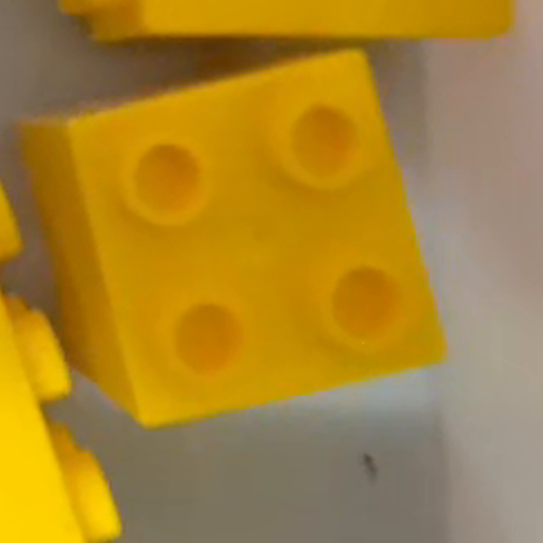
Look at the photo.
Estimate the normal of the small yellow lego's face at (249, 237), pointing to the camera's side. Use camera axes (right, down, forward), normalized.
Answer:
(0.25, 0.08, -0.97)
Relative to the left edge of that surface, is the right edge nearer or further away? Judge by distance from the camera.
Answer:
further away
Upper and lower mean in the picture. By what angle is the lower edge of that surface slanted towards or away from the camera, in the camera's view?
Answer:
4 deg away from the camera
